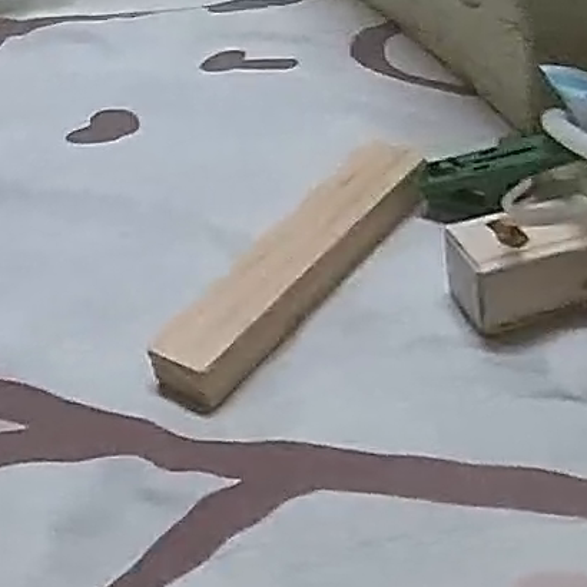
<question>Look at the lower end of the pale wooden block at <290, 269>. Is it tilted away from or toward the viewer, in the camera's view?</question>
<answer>Toward.</answer>
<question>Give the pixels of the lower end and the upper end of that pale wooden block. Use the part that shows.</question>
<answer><168, 395> and <414, 148></answer>
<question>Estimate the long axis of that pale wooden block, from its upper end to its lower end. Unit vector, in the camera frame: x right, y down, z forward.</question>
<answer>x=-0.56, y=0.60, z=-0.57</answer>
